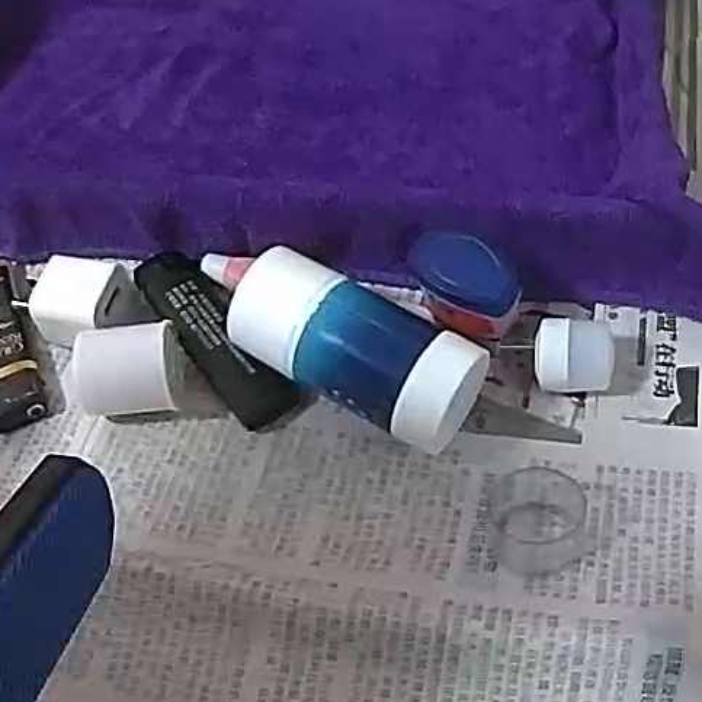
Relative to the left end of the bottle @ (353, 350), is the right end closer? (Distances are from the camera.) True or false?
True.
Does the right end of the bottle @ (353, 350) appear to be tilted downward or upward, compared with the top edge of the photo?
Downward.
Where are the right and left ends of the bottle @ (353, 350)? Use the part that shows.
(469, 413) and (238, 284)
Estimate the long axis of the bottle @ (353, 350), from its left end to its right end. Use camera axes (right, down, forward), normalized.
(0.83, 0.46, -0.31)
